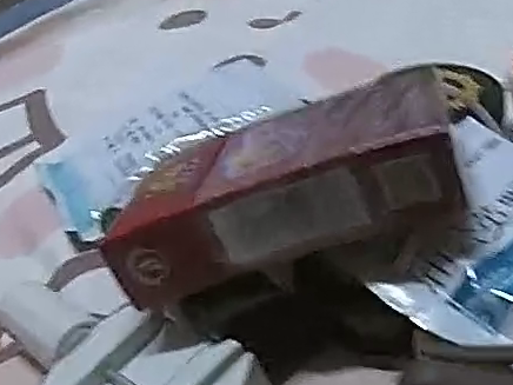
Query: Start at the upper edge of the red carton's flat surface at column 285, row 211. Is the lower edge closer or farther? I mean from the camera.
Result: farther
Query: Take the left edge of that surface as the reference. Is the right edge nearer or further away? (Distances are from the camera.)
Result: nearer
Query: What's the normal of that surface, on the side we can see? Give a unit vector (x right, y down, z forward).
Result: [-0.21, 0.17, -0.96]
